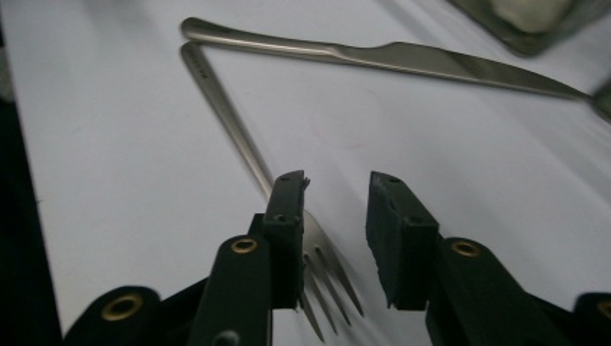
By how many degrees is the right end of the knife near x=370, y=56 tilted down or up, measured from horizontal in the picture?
7 deg down
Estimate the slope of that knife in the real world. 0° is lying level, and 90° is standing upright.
1 deg
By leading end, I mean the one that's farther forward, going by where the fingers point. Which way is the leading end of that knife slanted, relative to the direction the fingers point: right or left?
Left
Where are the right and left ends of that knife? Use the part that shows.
x=595, y=85 and x=182, y=33
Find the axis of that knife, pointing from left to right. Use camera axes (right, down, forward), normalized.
(0.95, 0.21, -0.23)
